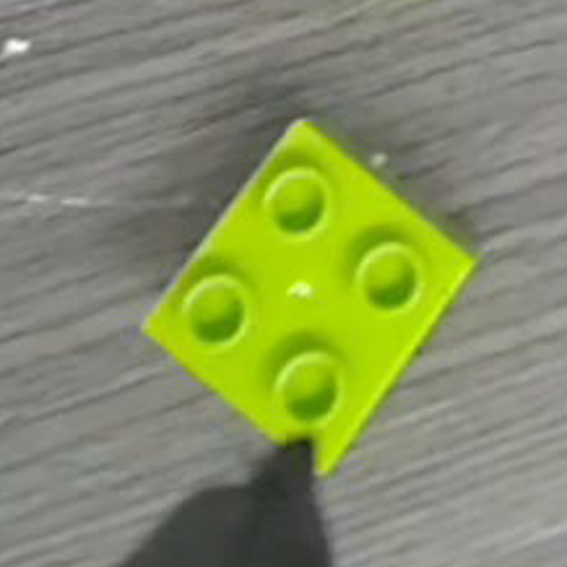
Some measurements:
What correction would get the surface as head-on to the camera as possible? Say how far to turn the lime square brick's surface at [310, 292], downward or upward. Turn it up by 3 degrees
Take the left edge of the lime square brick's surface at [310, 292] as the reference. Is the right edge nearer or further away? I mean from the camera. Nearer
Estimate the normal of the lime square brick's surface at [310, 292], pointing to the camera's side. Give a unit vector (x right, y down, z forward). x=-0.18, y=0.05, z=-0.98
